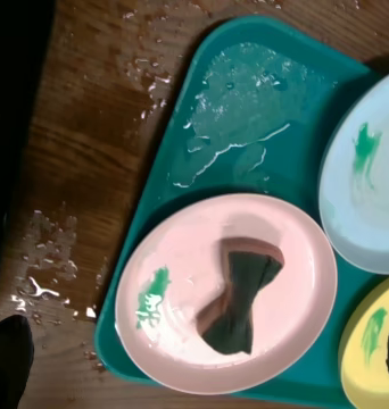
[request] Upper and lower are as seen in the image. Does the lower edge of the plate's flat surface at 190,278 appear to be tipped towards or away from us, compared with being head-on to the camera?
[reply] Away.
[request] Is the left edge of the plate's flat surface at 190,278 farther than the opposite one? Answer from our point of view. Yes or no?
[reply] No.
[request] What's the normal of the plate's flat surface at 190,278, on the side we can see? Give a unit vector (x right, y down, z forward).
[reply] (0.18, 0.30, -0.94)
